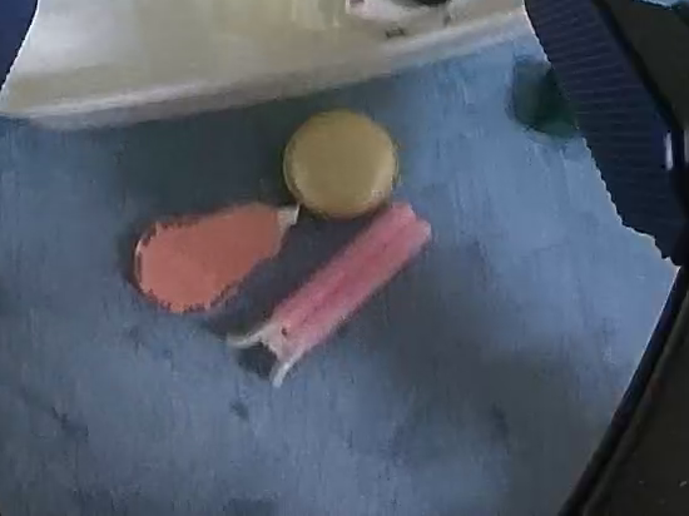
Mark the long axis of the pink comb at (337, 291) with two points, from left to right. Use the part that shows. (253, 364) and (417, 212)
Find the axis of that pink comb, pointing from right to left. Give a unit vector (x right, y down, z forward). x=-0.68, y=0.71, z=-0.19
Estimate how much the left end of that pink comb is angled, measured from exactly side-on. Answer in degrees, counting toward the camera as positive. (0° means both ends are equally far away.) 9
